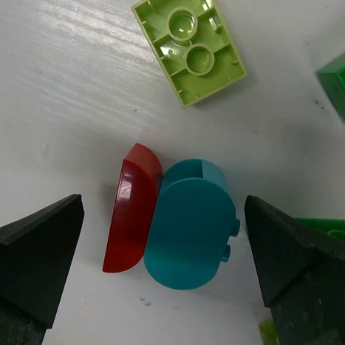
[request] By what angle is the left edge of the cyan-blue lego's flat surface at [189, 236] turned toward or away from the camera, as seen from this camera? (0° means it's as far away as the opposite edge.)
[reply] 0°
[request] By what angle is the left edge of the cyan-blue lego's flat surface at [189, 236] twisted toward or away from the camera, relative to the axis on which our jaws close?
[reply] 2° away
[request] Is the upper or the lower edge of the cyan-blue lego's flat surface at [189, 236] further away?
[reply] Lower
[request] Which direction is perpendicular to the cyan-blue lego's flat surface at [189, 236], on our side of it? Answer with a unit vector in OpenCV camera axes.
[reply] [-0.06, 0.33, -0.94]
